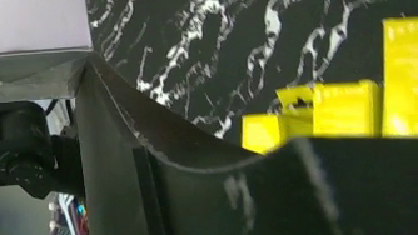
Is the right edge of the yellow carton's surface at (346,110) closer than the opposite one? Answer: yes
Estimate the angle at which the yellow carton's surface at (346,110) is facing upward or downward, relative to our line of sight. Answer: 14 deg up
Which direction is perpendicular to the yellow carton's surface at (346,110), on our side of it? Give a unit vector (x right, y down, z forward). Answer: x=-0.62, y=-0.22, z=-0.76
